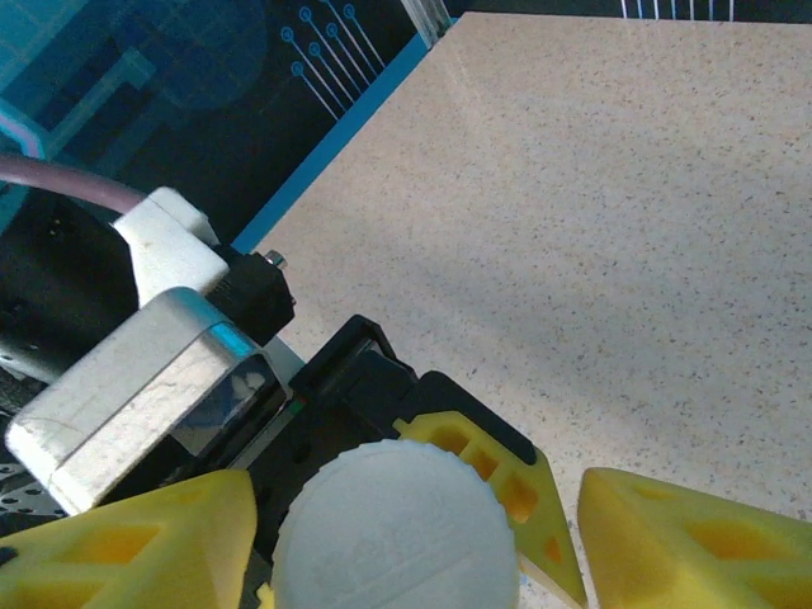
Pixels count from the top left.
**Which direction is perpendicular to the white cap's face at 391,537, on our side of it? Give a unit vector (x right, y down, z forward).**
[-0.03, -0.60, -0.80]

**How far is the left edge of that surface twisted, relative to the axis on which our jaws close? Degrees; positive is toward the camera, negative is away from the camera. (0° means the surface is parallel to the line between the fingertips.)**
-1

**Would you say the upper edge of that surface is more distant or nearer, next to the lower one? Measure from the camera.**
more distant

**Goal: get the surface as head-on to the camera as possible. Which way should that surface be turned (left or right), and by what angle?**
turn it 3° right

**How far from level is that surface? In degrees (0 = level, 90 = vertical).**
28°

